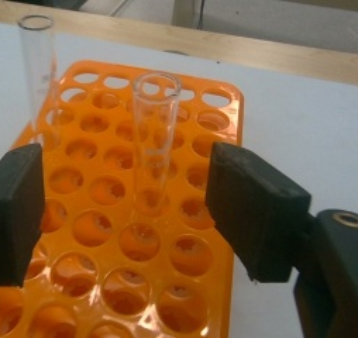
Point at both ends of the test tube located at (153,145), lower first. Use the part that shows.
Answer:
(149,216) and (156,72)
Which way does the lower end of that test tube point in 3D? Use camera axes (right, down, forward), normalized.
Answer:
x=-0.10, y=0.63, z=0.77
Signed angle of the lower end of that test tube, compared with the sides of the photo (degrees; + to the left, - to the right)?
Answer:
3
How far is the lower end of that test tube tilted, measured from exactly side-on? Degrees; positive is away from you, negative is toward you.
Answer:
50
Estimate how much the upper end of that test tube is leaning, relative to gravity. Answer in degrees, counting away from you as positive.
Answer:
-1
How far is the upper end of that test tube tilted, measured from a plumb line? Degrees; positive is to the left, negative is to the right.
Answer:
4
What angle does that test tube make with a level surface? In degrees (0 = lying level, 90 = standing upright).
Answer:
86°
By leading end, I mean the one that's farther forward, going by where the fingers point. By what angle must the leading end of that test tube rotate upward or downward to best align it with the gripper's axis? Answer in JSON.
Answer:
{"turn": "up", "degrees": 57}
